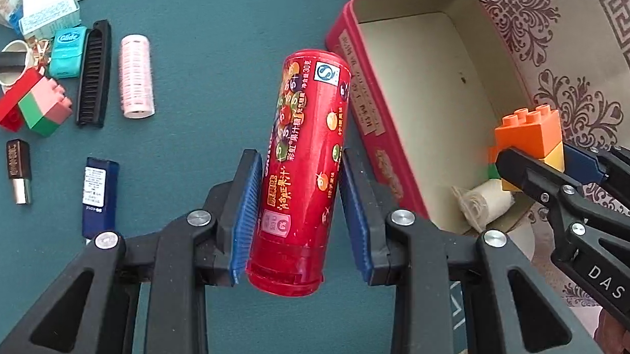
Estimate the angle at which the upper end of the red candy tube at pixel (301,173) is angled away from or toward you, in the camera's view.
2 degrees toward
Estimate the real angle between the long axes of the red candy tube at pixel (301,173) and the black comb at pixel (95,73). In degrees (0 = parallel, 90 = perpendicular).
17 degrees
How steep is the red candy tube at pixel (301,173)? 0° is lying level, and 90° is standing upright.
8 degrees
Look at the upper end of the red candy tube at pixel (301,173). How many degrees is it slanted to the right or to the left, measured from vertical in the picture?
8 degrees right
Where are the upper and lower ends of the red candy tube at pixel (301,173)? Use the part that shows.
(317,50) and (283,295)
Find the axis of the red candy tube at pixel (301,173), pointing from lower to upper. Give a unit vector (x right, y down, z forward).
(0.13, -0.99, -0.04)
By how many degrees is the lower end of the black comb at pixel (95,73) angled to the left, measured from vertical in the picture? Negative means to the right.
5
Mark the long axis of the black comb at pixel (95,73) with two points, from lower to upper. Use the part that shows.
(92,127) and (102,19)
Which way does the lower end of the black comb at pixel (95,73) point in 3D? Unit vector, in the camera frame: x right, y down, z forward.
(0.16, 0.99, -0.02)
